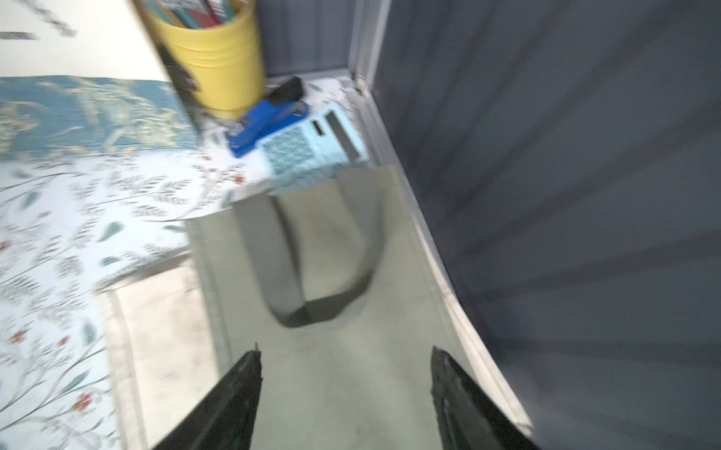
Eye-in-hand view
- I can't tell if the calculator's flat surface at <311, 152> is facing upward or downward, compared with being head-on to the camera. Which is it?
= Upward
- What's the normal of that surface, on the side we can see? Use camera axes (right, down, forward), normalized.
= (-0.04, -0.29, -0.96)
